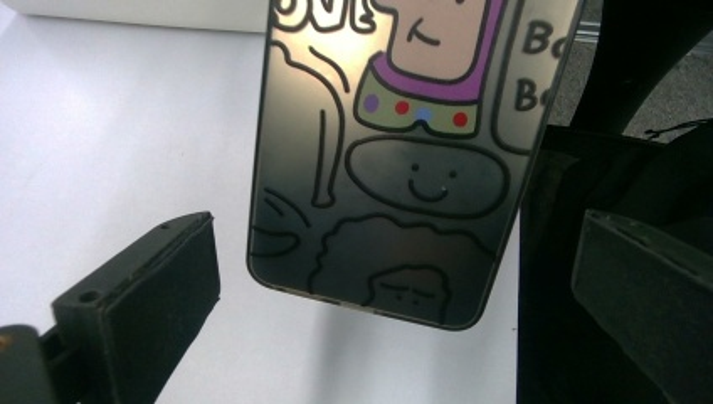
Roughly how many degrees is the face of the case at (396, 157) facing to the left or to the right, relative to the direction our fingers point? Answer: Left by 7 degrees.
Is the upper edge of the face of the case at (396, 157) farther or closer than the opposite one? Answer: Closer.
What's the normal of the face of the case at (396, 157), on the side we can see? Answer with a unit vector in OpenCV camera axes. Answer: [-0.13, 0.29, -0.95]
